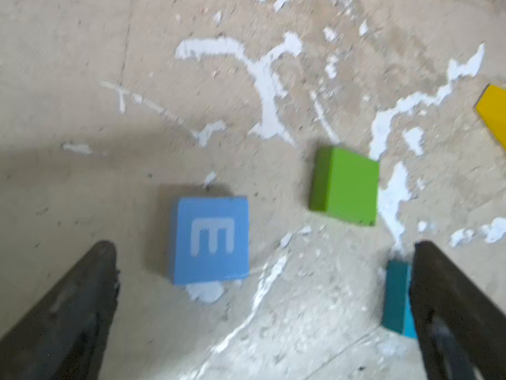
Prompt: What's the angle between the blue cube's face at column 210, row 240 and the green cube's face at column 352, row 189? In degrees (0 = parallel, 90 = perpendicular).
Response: 1°.

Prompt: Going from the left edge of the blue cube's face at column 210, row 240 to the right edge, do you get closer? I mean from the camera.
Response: No.

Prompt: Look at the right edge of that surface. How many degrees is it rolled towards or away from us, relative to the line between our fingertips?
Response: Away by 22°.

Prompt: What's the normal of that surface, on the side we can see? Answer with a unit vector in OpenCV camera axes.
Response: x=0.35, y=-0.03, z=-0.94

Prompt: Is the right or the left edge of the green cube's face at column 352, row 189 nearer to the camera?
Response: Left.

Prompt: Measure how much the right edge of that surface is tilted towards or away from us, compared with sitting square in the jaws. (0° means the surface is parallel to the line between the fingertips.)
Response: Away by 22°.

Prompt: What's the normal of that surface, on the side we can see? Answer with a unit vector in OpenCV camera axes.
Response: x=0.36, y=-0.04, z=-0.93

